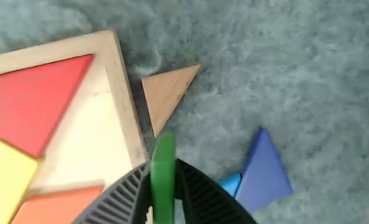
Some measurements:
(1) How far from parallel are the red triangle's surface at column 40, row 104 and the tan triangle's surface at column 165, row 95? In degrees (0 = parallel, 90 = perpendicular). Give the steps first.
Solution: Normal (right, down, forward): [0.01, 0.16, -0.99]
Other normal: [-0.03, 0.13, -0.99]
Result: 3°
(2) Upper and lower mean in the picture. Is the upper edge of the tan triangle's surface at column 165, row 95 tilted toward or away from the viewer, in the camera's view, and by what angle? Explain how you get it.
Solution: Normal (right, down, forward): [-0.03, 0.13, -0.99]
Result: toward the viewer by 4°
